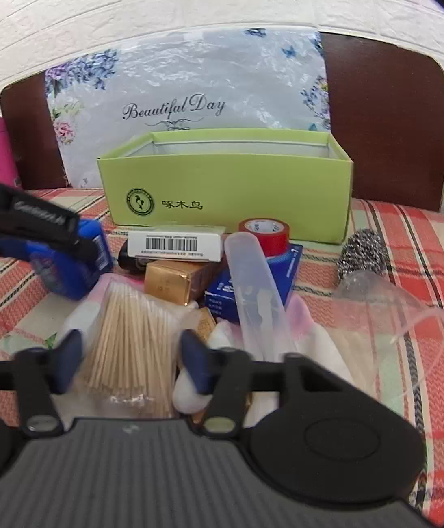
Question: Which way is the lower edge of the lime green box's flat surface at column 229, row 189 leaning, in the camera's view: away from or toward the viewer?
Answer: Away from the viewer

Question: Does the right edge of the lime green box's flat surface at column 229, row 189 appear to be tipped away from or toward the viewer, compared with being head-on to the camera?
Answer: Toward the viewer

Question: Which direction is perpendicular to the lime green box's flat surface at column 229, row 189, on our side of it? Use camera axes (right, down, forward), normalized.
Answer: (-0.22, 0.56, -0.80)

